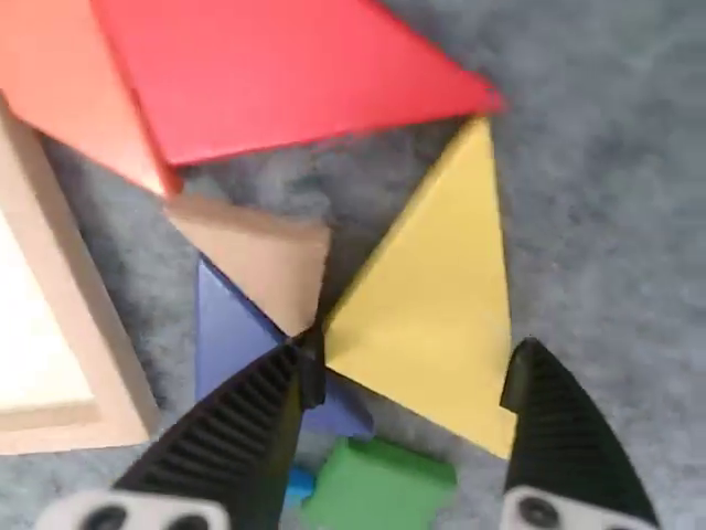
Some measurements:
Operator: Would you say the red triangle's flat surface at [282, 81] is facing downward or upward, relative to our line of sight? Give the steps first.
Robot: Normal (right, down, forward): [-0.10, 0.47, -0.88]
Result: Down.
